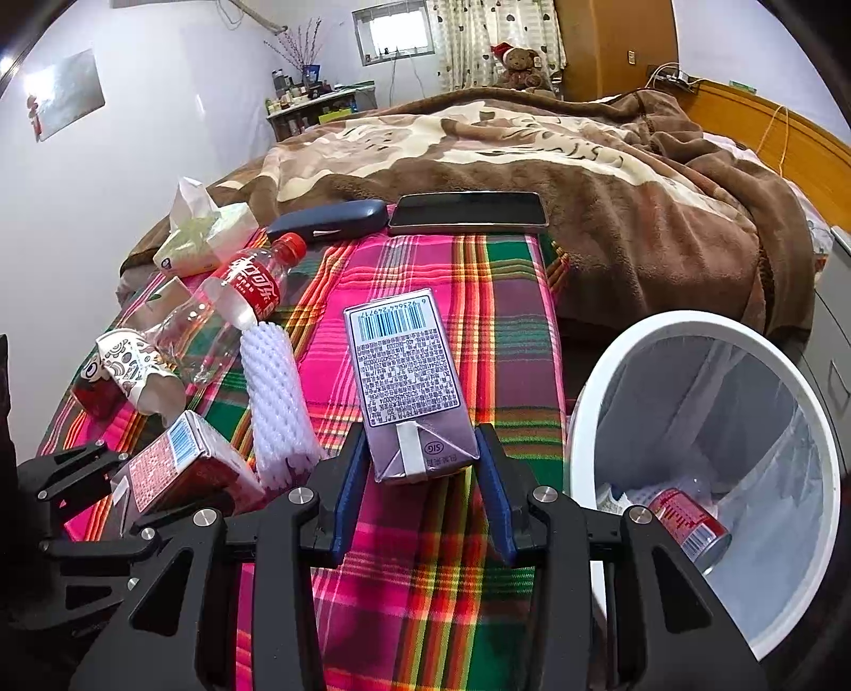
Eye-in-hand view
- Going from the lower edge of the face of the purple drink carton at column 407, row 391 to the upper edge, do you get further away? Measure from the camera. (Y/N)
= Y
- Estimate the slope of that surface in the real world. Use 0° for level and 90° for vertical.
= 19°
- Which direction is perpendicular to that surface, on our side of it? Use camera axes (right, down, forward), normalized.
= [-0.02, -0.41, -0.91]
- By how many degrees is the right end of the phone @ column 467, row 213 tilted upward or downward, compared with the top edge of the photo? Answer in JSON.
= {"direction": "none", "degrees": 0}
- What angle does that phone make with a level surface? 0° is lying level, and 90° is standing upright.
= 0°
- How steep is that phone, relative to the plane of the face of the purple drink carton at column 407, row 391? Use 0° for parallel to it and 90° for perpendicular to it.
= 9°
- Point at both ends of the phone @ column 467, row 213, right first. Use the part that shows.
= column 548, row 216 and column 385, row 216
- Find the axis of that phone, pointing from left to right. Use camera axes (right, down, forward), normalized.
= [0.97, 0.06, -0.22]
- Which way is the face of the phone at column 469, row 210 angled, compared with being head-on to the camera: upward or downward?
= up
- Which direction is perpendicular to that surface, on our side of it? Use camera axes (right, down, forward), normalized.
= [-0.15, -0.59, -0.79]
